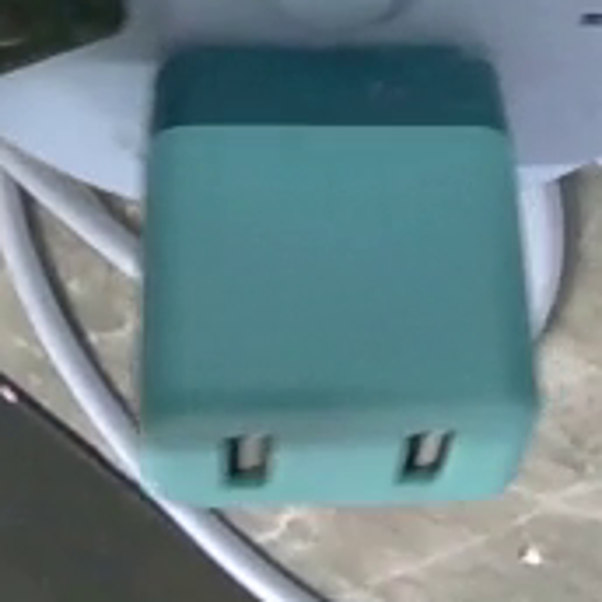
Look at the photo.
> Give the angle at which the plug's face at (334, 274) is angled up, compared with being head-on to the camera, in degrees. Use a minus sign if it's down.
26
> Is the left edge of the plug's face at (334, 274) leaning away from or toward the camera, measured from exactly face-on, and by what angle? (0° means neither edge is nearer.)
0°
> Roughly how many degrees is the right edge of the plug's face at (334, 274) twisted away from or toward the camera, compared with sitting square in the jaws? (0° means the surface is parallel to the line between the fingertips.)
Away by 1°
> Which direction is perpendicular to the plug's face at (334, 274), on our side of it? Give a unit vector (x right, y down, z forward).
x=-0.03, y=-0.42, z=-0.91
